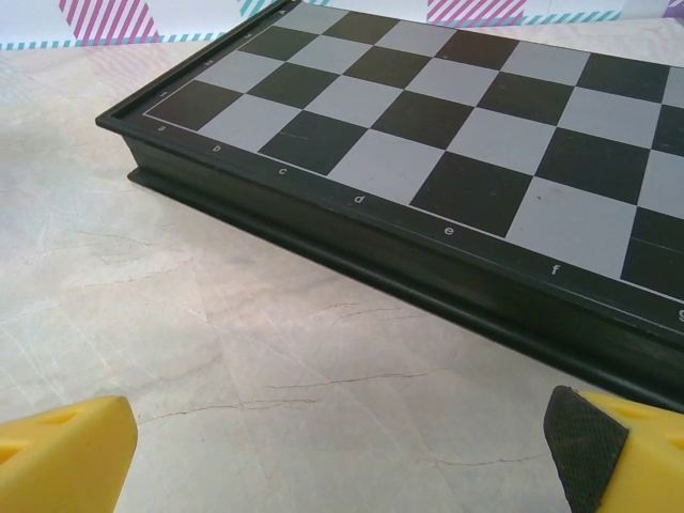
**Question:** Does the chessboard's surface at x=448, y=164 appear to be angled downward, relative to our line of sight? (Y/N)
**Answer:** N

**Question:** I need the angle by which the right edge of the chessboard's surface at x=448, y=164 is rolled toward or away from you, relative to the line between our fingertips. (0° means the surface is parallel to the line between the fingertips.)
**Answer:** Toward me by 3 degrees.

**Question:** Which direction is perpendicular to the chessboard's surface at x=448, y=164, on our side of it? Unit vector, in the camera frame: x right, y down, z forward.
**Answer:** (-0.06, -0.62, -0.78)

